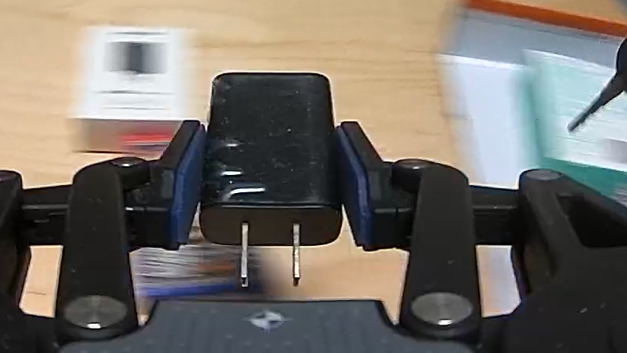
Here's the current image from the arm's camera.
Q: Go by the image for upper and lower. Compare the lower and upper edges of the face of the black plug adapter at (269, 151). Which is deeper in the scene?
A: upper
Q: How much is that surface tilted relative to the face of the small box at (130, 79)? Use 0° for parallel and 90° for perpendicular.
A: 12 degrees
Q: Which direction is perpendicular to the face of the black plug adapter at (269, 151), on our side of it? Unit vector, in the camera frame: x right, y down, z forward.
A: x=0.02, y=-0.55, z=-0.83
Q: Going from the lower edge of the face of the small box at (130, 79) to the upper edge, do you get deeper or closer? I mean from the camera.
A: deeper
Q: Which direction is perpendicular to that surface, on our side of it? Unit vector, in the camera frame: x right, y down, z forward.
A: x=0.19, y=-0.63, z=-0.75
